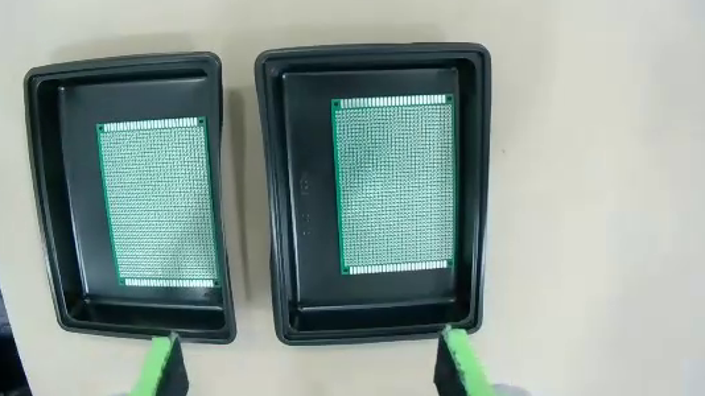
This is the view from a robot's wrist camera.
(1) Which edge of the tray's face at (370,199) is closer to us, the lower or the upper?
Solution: The upper edge
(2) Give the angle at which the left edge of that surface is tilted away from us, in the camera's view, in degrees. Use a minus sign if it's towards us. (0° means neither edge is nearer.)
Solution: -8
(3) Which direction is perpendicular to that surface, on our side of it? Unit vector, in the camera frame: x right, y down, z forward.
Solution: (0.09, 0.25, -0.96)
